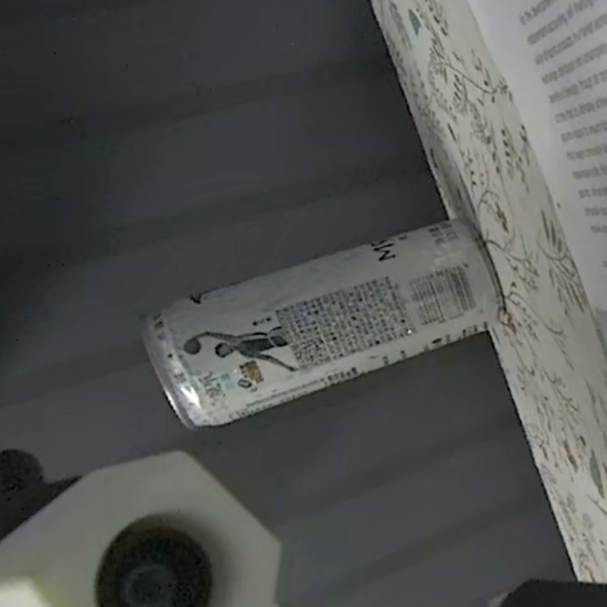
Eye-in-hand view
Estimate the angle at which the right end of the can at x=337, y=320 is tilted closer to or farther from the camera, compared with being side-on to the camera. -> 2 deg farther.
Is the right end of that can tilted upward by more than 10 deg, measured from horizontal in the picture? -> Yes.
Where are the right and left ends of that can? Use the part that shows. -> x=489, y=268 and x=160, y=380
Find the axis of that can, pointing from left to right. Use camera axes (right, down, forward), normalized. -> x=0.93, y=-0.35, z=0.01
